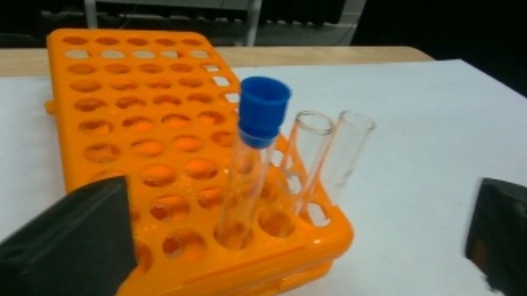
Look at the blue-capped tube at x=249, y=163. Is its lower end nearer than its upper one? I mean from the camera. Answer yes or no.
no
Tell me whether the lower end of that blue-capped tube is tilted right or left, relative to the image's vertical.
left
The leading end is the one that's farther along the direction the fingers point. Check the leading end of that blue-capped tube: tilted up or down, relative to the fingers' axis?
down
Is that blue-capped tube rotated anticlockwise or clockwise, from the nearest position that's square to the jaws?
clockwise
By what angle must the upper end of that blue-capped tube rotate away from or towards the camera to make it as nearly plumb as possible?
turn it away from the camera by 3°
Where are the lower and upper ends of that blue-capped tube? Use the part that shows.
x=229, y=247 and x=270, y=78
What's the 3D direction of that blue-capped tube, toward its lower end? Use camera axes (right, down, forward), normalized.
(-0.20, 0.75, 0.63)
